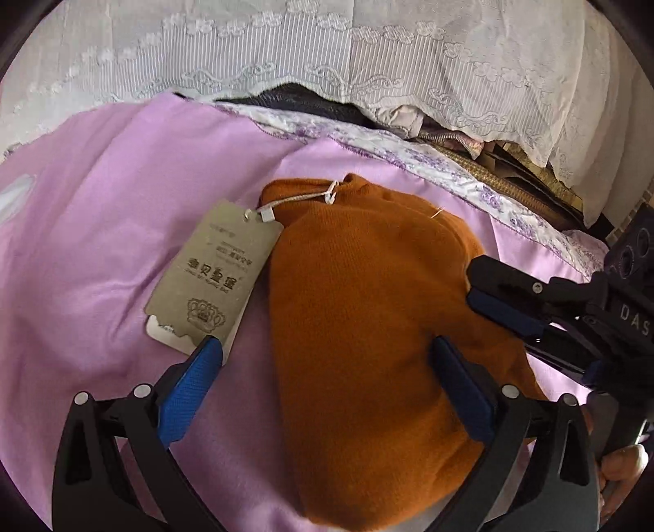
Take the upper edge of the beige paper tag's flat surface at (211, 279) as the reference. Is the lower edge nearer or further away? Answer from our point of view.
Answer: nearer
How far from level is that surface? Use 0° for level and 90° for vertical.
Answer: 7°
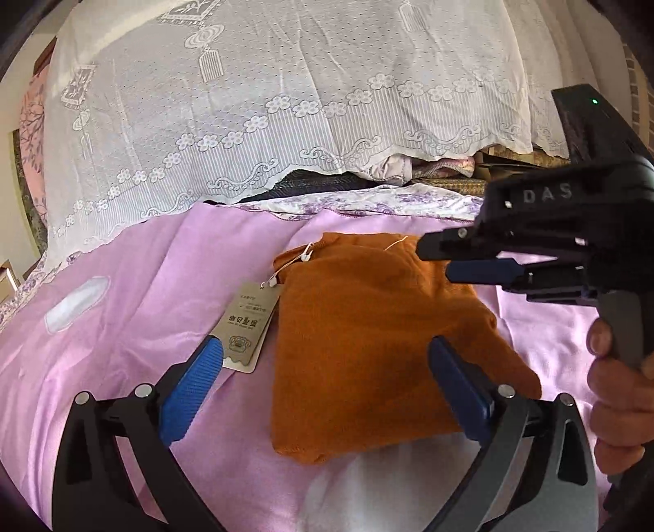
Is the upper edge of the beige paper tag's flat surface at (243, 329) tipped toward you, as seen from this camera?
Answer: no
